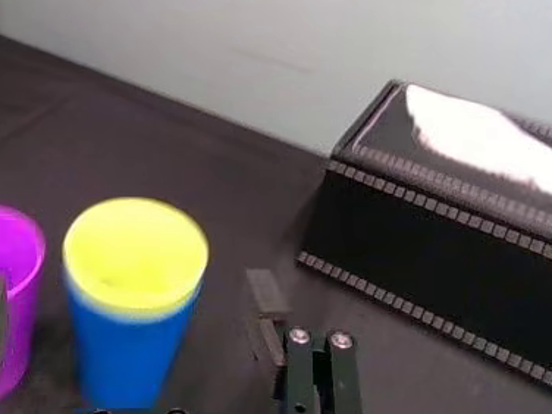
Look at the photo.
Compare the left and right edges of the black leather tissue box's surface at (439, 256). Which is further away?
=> Left.
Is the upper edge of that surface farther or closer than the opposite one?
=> Closer.
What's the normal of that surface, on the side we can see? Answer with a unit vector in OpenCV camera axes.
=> [-0.41, 0.49, -0.77]
